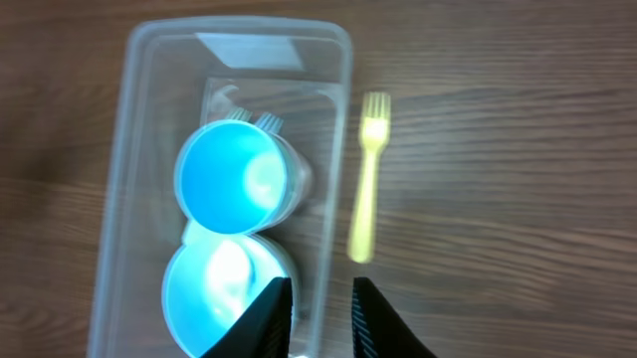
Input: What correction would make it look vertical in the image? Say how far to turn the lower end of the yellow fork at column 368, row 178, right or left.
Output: Turn it 7° right
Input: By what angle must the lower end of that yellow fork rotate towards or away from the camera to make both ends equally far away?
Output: Turn it 1° away from the camera
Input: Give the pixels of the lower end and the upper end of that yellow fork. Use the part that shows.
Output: column 358, row 262 and column 378, row 92
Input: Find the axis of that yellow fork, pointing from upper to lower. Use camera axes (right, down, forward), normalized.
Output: [-0.12, 0.99, 0.00]
